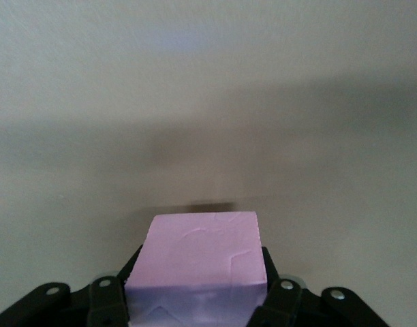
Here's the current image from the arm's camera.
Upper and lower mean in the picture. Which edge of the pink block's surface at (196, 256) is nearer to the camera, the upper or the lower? The lower edge
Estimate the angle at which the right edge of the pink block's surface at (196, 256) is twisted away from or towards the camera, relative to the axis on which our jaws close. Towards the camera by 1°
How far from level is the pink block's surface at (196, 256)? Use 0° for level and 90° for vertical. 89°
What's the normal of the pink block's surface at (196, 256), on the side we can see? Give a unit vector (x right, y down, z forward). [-0.06, -0.94, -0.35]
